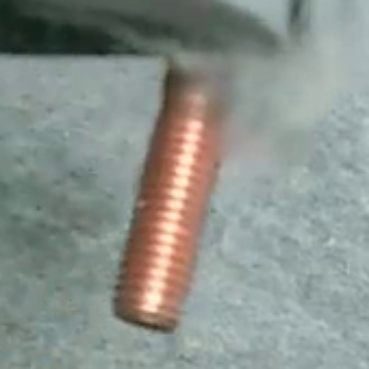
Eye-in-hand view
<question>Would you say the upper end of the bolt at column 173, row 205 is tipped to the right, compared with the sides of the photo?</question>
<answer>Yes.</answer>
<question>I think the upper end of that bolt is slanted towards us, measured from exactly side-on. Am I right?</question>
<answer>No.</answer>
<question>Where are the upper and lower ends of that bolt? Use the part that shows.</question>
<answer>column 204, row 76 and column 143, row 326</answer>
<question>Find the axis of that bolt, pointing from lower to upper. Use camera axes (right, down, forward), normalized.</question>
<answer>x=0.25, y=-0.92, z=0.30</answer>
